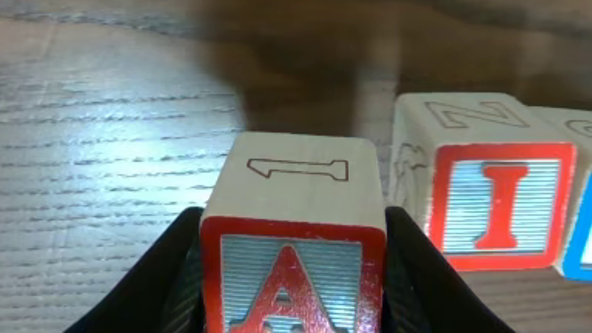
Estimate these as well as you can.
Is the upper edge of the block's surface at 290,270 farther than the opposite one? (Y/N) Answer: N
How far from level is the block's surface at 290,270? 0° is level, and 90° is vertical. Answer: 8 degrees
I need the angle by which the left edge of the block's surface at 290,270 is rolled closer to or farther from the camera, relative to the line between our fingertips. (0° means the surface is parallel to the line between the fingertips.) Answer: Farther by 5 degrees
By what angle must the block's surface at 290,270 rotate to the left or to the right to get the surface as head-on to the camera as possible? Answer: Turn it right by 6 degrees
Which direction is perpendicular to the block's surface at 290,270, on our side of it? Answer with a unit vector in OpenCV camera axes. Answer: (-0.07, 0.47, -0.88)
